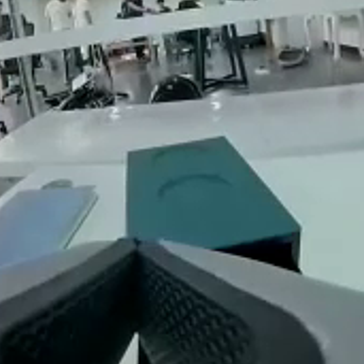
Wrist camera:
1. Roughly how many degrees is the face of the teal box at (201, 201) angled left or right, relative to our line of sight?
8° left.
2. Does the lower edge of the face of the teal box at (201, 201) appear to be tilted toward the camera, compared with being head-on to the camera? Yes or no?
Yes.
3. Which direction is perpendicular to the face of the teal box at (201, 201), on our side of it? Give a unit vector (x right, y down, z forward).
(-0.10, -0.87, -0.48)
